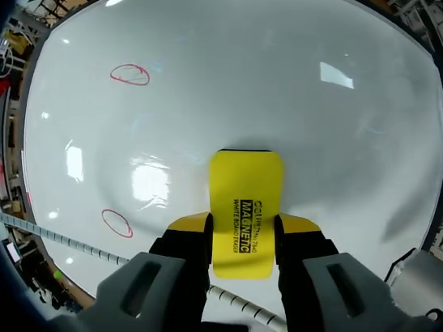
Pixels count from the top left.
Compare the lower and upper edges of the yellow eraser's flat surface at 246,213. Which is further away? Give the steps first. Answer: Normal (right, down, forward): x=-0.14, y=0.11, z=-0.98
Result: lower
